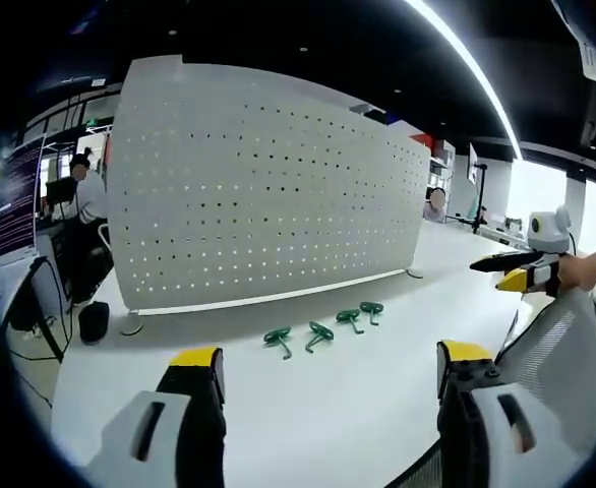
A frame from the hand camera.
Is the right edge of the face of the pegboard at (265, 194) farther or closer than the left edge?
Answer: Farther.
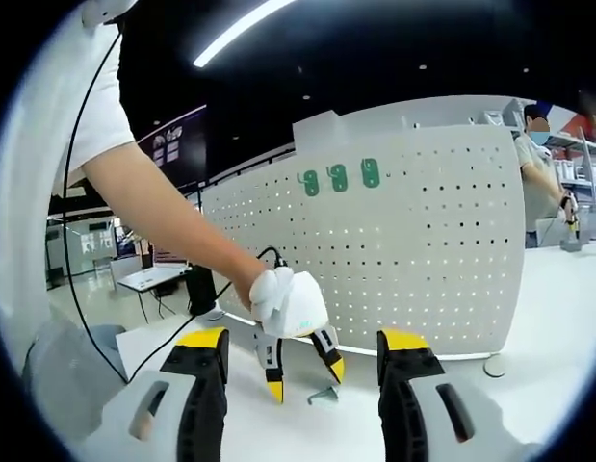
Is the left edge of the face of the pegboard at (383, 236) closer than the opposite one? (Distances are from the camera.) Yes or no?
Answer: No.
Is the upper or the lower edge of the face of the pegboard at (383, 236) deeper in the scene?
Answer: The lower edge.
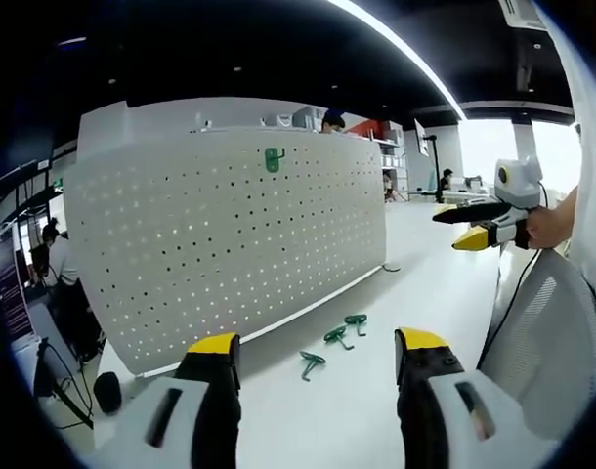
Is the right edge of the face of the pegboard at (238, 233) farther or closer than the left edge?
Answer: Farther.
